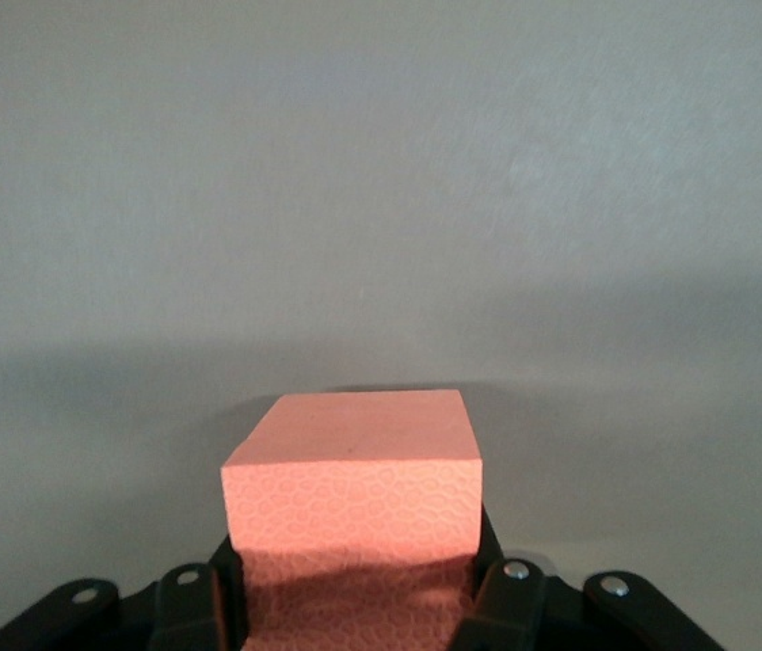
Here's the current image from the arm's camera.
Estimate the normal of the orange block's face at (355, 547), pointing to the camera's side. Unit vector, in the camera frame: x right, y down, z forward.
x=-0.07, y=0.15, z=-0.99

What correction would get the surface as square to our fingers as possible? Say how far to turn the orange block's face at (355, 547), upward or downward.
turn it 2° up

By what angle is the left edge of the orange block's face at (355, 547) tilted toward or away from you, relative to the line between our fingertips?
2° away

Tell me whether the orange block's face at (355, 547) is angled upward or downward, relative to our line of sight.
down

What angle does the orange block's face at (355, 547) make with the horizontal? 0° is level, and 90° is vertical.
4°

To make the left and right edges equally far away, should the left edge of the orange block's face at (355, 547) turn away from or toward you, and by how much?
turn it 7° toward me

